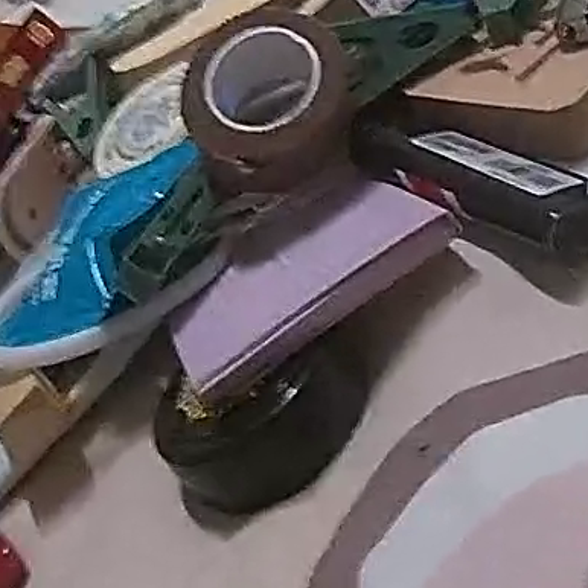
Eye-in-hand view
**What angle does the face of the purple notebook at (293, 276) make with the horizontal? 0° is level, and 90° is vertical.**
9°.

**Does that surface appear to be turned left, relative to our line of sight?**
Yep.

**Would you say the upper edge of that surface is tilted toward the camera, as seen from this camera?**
Nope.

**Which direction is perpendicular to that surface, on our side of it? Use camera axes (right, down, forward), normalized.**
x=-0.51, y=-0.79, z=-0.34

